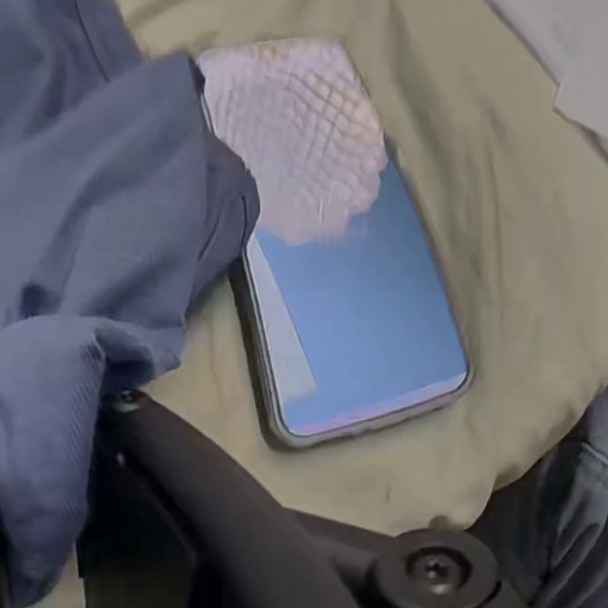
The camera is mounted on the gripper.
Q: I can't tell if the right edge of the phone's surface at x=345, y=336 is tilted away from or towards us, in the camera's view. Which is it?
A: Away.
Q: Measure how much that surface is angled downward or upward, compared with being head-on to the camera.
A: Up by 15°.
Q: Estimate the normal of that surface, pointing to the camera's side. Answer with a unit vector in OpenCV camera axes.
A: x=0.23, y=-0.30, z=-0.93
